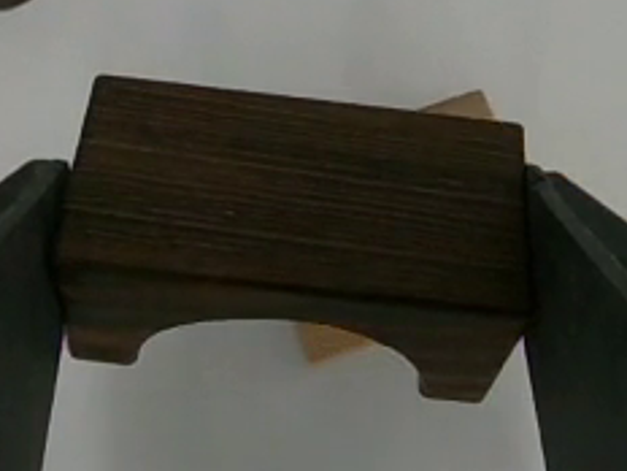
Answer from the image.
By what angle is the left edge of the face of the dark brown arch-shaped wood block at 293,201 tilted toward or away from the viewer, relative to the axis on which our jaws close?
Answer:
toward by 5 deg
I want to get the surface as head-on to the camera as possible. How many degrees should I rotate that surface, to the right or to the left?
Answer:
turn it left by 6 deg
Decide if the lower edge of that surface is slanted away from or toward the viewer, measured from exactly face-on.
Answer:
toward
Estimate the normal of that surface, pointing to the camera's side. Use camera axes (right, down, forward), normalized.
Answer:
(0.10, -0.40, -0.91)
